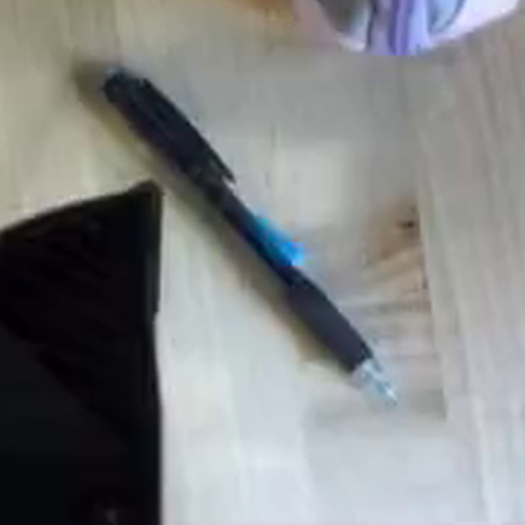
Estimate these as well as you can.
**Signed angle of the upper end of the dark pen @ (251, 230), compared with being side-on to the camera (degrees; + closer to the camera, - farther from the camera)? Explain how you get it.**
Ends: upper (112, 66); lower (395, 400)
Axis, lower to upper (right, down, forward): x=-0.65, y=-0.76, z=-0.03
Result: 0

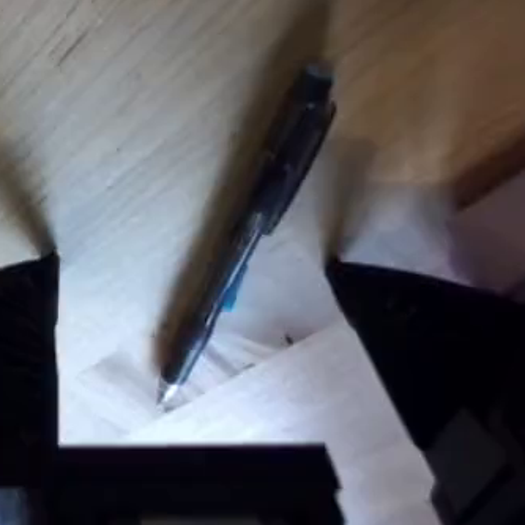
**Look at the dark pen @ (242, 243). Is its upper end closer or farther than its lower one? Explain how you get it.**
Ends: upper (335, 68); lower (158, 401)
Axis, lower to upper (right, down, forward): x=0.42, y=-0.77, z=-0.48
Result: Closer

